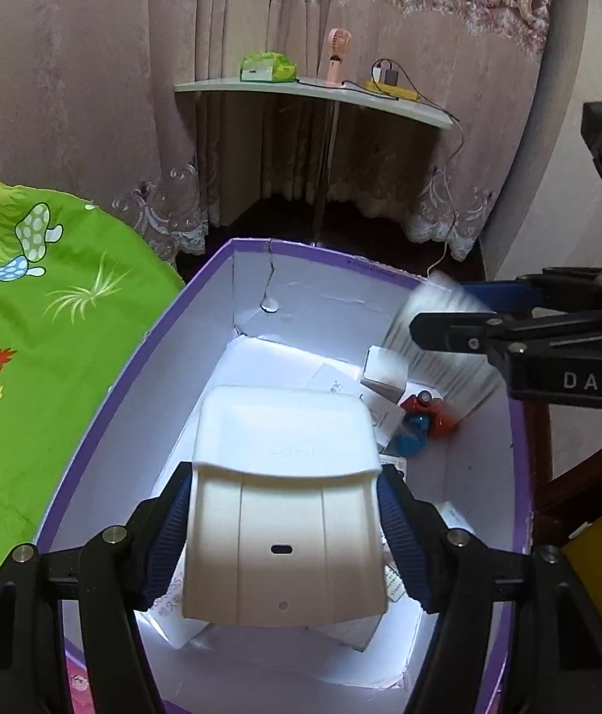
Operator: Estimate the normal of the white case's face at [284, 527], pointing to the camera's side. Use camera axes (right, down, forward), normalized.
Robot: (0.15, -0.51, -0.85)
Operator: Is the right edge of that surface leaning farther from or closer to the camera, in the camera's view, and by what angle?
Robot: 6 degrees farther.
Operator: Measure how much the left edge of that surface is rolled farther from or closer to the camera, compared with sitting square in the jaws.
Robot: 5 degrees closer.
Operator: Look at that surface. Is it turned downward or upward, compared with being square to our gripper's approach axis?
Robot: Up.
